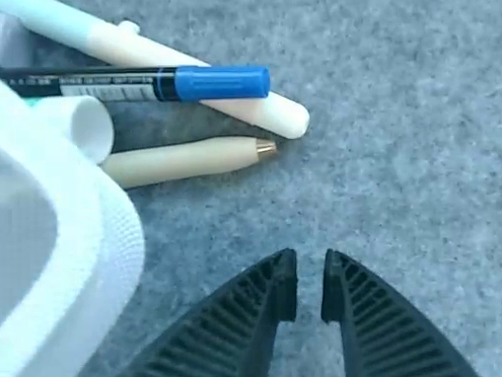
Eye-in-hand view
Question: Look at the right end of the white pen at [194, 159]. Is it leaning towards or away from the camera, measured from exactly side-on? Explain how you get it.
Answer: Ends: right [276, 146]; left [103, 174]
Axis, left to right (right, down, forward): x=0.97, y=-0.16, z=-0.17
Result: towards the camera

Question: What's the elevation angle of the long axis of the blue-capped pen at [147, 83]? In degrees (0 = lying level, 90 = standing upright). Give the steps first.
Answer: Ends: left [1, 83]; right [269, 84]
Axis, right to left (right, down, forward): x=-0.97, y=-0.03, z=0.25
Up: x=-0.19, y=-0.12, z=-0.97
Result: 3°

